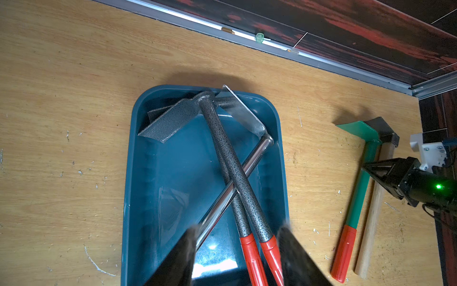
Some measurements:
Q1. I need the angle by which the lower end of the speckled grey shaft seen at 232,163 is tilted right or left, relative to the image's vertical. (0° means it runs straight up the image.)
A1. Right by 25 degrees.

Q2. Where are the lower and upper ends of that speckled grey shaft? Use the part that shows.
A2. 268,240 and 200,93

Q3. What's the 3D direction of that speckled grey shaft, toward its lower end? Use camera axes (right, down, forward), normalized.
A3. x=0.44, y=0.88, z=-0.16

